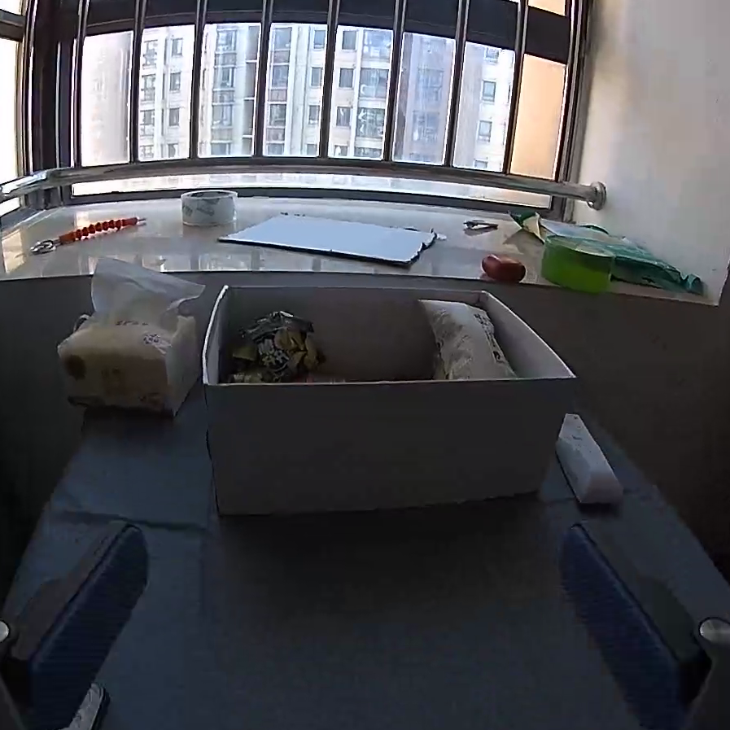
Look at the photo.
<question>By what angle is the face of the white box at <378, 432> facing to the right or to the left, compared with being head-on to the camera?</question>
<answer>Right by 14 degrees</answer>
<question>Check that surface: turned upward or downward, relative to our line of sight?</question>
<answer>Down</answer>
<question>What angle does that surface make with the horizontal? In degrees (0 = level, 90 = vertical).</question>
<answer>90 degrees</answer>
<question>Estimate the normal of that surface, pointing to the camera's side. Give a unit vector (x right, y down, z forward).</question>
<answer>x=0.17, y=0.47, z=-0.87</answer>
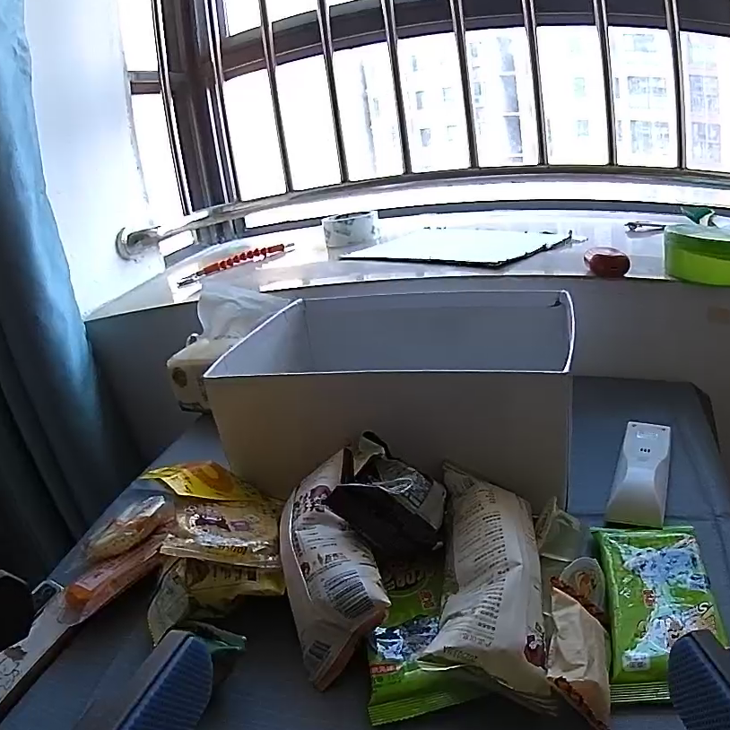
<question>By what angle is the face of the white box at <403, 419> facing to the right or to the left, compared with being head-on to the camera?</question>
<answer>Left by 17 degrees</answer>
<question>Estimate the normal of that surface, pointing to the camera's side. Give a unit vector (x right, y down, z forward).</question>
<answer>x=-0.31, y=0.39, z=-0.87</answer>
